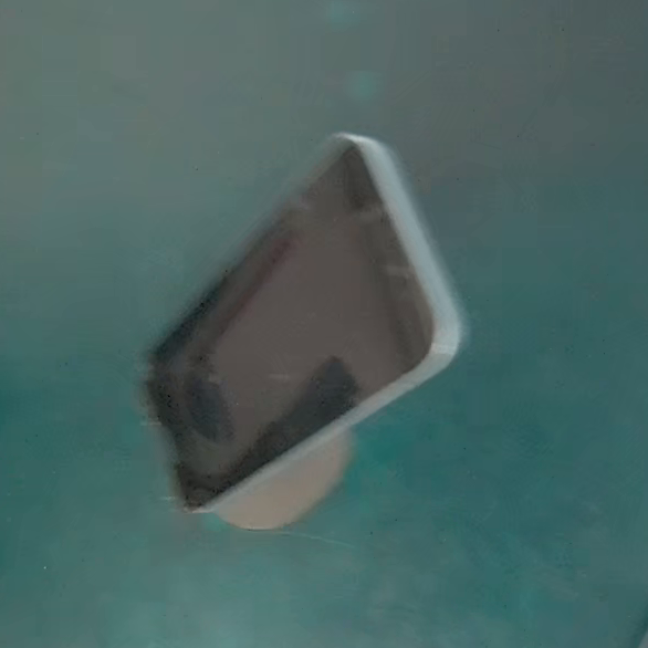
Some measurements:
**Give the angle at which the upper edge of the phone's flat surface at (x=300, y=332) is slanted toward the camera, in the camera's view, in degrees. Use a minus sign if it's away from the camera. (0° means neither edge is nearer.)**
5

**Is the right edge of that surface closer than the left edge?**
Yep.

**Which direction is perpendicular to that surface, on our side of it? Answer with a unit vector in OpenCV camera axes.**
x=-0.70, y=0.05, z=-0.72

